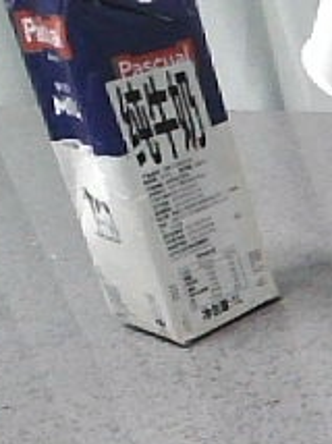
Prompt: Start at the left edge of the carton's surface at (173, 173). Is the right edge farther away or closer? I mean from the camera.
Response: Farther away

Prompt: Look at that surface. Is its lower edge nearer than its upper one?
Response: No

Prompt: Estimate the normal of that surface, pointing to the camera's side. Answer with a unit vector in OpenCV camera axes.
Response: x=0.53, y=0.16, z=-0.84

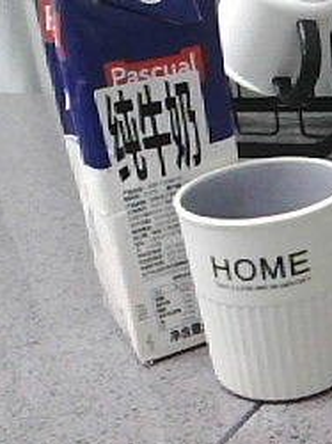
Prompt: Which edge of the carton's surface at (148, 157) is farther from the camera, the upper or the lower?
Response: Lower

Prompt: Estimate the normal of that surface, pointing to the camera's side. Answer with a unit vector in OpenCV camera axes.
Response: x=0.33, y=0.30, z=-0.89

